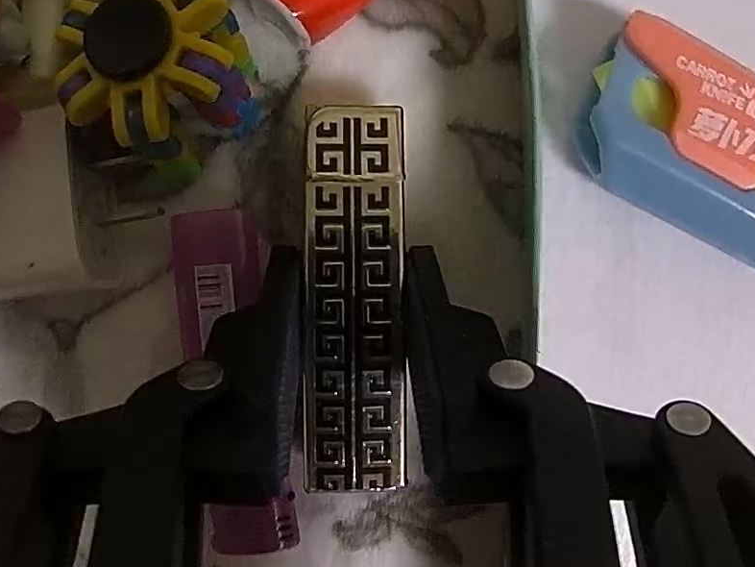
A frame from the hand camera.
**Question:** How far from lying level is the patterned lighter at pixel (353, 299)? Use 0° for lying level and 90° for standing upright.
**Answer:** 3 degrees

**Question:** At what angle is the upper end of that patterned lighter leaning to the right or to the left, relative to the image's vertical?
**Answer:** 0 degrees

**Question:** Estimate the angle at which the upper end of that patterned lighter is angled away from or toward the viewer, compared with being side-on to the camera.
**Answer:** 0 degrees

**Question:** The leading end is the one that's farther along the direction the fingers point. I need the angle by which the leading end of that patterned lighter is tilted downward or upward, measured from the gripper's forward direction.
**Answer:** 57 degrees upward

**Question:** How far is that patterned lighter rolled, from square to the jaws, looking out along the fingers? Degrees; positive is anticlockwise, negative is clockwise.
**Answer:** 0

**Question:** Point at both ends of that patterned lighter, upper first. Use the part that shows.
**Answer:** (352, 106) and (353, 490)

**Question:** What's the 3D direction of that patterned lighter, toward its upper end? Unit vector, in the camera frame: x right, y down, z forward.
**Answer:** [-0.01, -1.00, 0.03]

